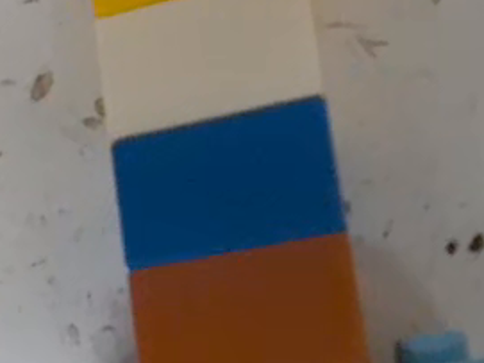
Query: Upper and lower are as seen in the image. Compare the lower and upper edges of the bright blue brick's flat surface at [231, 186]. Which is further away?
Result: Upper
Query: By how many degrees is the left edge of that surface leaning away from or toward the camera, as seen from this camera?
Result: Away by 8 degrees
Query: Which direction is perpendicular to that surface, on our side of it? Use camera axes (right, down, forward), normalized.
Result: (-0.12, -0.25, -0.96)
